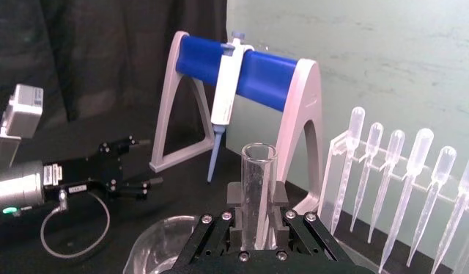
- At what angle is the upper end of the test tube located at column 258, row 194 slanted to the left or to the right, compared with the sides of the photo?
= 4° right
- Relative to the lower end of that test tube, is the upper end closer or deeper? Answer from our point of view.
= closer
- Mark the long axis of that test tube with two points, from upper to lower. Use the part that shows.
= column 262, row 143 and column 254, row 251
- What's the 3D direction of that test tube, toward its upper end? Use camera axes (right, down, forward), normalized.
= [0.05, -0.95, -0.30]
